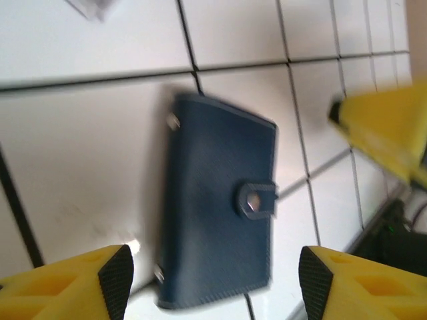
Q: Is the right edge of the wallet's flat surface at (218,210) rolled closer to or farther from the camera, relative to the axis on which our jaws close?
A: Farther
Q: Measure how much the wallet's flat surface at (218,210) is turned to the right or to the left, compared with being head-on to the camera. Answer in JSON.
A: {"direction": "right", "degrees": 41}
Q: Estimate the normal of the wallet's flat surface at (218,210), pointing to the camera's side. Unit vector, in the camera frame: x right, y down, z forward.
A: x=0.64, y=-0.03, z=-0.77
